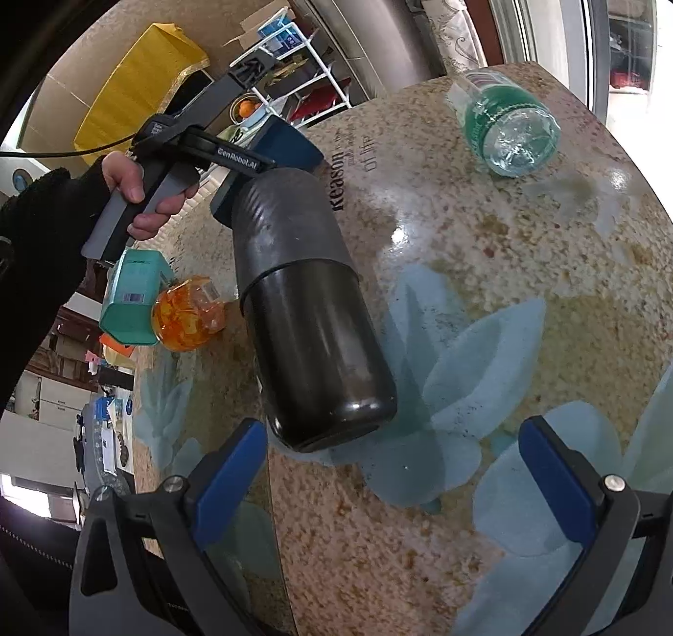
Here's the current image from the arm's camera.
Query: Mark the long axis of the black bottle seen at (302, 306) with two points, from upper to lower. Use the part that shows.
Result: (274, 169) and (343, 442)
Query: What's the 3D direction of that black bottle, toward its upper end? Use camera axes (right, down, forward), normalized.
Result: x=-0.27, y=-0.87, z=0.41
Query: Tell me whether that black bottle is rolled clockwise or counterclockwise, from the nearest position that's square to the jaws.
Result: CCW.
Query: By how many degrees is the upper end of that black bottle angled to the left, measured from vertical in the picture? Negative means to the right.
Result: 14
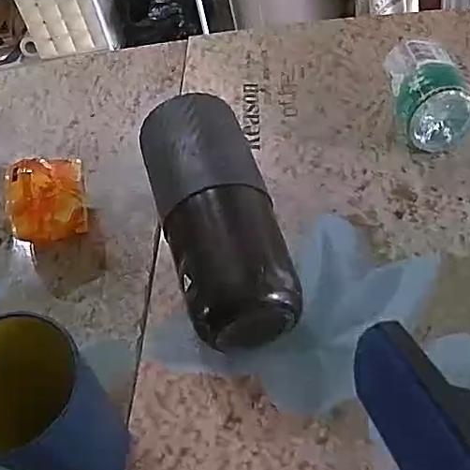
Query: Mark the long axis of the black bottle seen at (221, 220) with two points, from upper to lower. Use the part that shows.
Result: (187, 93) and (252, 347)
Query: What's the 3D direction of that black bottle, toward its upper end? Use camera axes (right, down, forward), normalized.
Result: x=-0.23, y=-0.83, z=0.50
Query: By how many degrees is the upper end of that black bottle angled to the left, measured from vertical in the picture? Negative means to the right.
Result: 14
